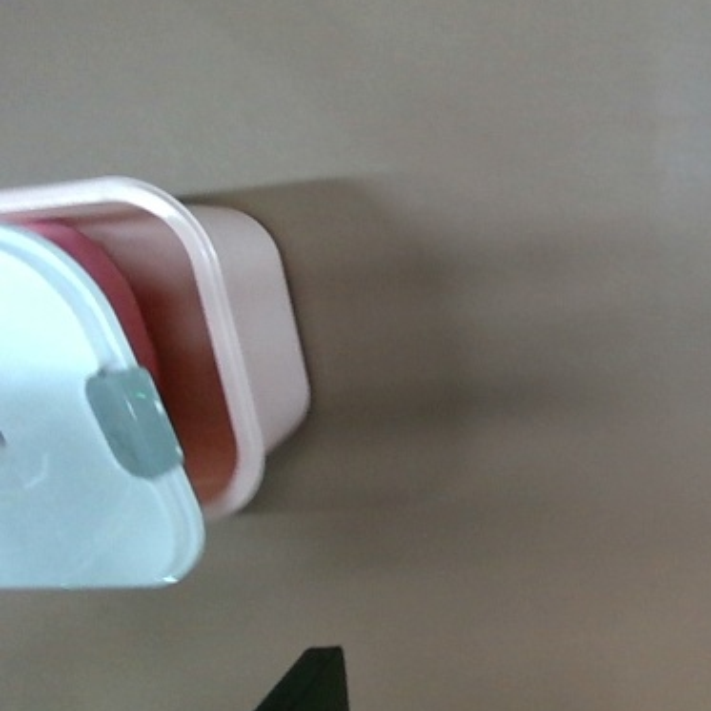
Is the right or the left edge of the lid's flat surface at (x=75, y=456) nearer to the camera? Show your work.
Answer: Normal (right, down, forward): x=-0.38, y=0.27, z=-0.88
Result: the right edge
